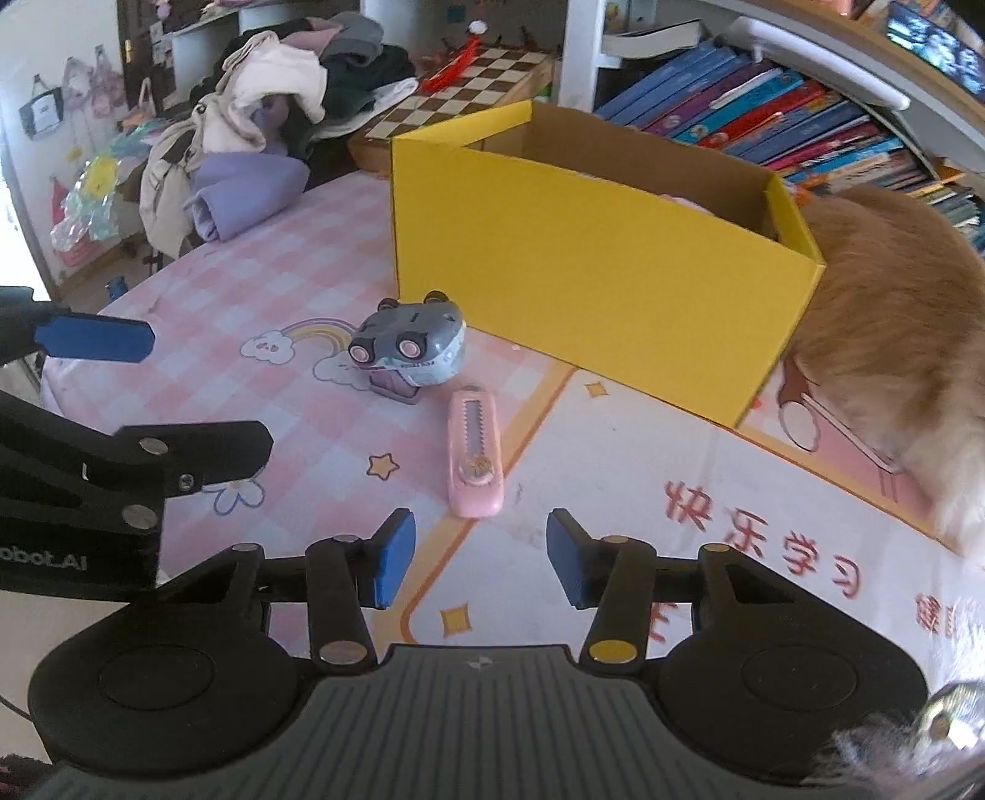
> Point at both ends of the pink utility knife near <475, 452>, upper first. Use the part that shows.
<471, 386> and <478, 517>
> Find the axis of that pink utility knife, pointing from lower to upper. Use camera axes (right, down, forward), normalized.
[-0.06, -0.72, 0.69]
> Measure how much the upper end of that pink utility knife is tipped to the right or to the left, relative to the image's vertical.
3 deg left.
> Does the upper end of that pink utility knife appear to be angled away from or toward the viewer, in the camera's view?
Away.
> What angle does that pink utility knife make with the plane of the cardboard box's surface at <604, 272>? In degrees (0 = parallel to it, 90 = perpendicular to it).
61 deg.
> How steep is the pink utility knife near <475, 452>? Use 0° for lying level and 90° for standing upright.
1 deg.
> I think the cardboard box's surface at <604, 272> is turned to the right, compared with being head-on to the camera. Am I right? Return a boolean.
False
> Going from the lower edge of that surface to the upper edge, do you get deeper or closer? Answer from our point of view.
Closer.
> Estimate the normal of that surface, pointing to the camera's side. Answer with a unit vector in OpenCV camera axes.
[-0.43, 0.64, -0.63]
